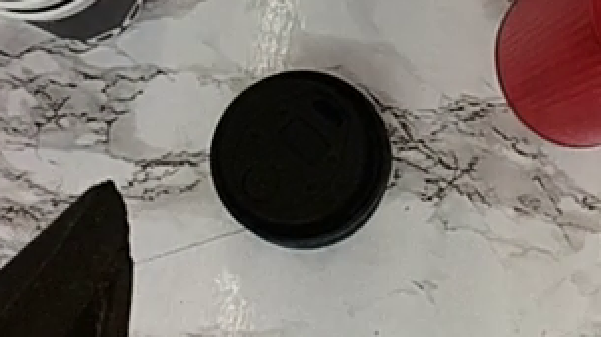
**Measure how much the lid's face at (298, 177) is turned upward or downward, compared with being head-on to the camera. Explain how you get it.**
Normal (right, down, forward): (-0.23, -0.12, -0.97)
Result: 6 degrees up.

